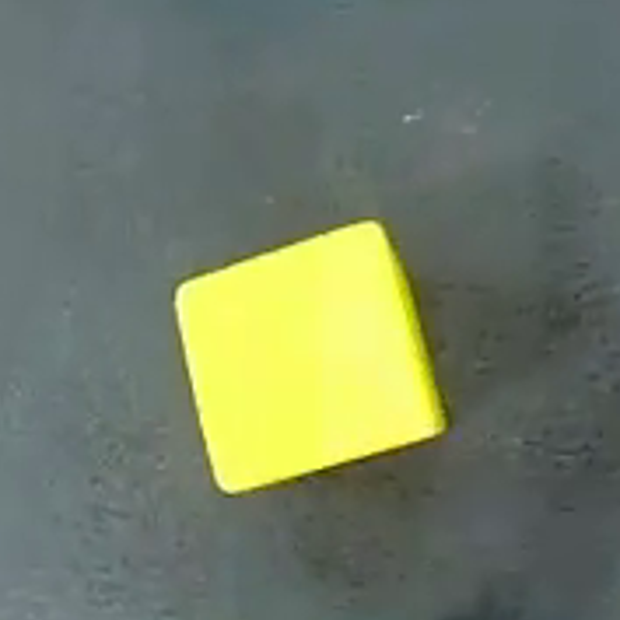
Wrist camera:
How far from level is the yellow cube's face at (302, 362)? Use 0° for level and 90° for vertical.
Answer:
1 degree.
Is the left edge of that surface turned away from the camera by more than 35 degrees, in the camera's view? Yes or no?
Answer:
No.
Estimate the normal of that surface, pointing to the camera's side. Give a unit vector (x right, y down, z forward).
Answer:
[-0.23, -0.14, -0.96]
